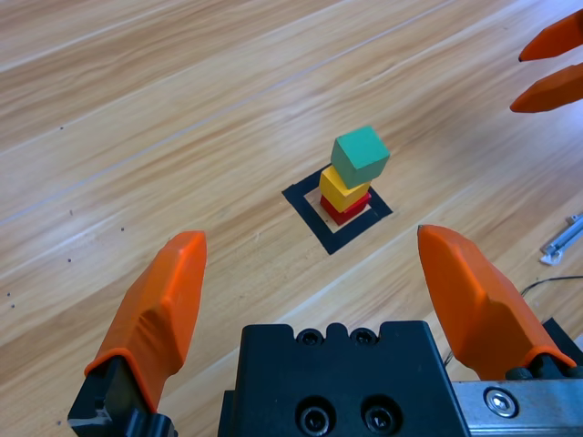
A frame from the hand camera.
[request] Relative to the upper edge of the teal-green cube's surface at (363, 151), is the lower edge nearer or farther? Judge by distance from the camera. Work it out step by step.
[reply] Normal (right, down, forward): x=0.05, y=-0.42, z=-0.91
Result: Nearer
